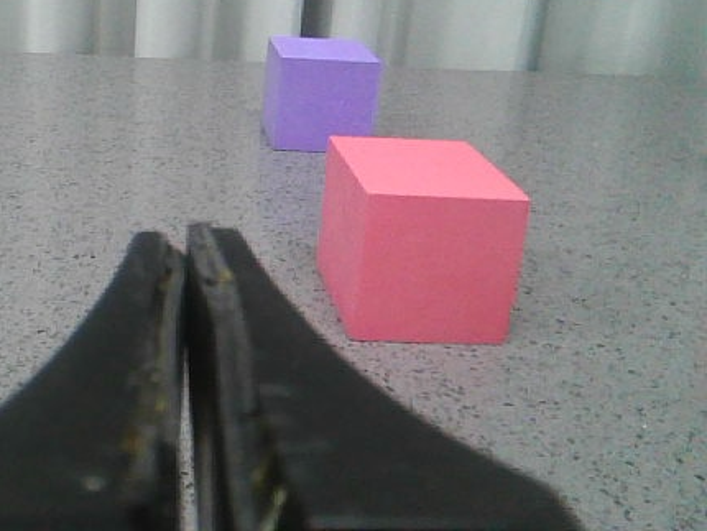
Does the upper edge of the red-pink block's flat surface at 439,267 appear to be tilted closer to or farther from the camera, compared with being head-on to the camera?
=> Closer to the camera.
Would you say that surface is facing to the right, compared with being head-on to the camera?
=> Yes.
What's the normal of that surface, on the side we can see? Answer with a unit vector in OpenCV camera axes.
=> [0.19, 0.49, -0.85]
